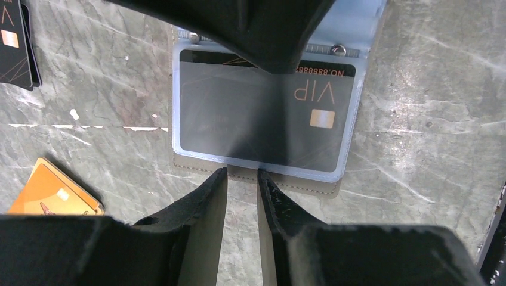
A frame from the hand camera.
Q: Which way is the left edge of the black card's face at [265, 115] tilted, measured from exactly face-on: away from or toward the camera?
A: away
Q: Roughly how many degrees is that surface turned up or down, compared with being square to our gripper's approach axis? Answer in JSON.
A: {"direction": "up", "degrees": 29}
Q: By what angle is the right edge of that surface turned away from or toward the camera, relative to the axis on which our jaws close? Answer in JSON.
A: {"direction": "toward", "degrees": 10}
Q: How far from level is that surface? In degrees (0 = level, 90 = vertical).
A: 2 deg
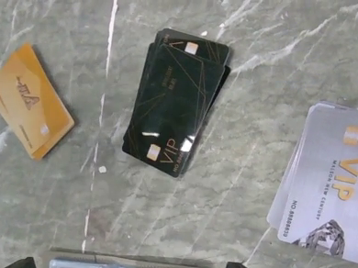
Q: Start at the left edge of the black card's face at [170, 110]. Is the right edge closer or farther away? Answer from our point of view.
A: closer
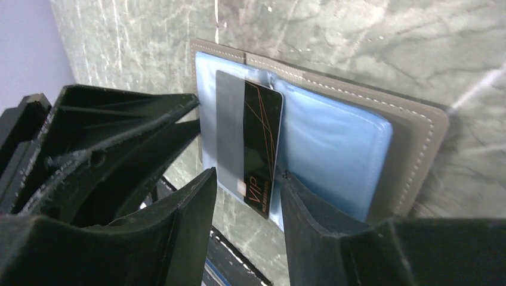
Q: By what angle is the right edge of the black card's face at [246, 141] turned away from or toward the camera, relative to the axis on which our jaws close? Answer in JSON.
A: {"direction": "toward", "degrees": 45}
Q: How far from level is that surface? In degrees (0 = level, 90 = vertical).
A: 2 deg
